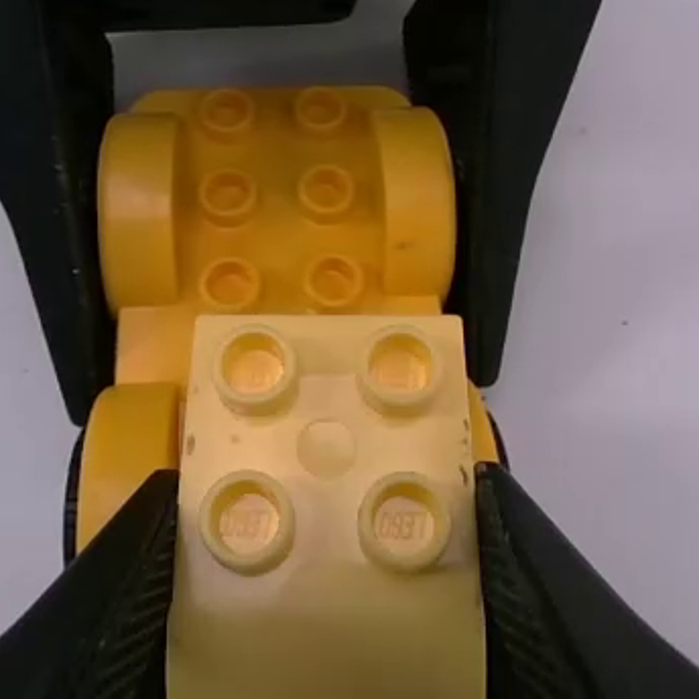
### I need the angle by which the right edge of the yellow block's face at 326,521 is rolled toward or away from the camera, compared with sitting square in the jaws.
toward by 1 degree

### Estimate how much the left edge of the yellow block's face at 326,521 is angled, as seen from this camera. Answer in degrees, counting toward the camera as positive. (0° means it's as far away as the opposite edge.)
-2

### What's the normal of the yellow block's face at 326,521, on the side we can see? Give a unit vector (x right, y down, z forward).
(0.00, -0.32, -0.95)

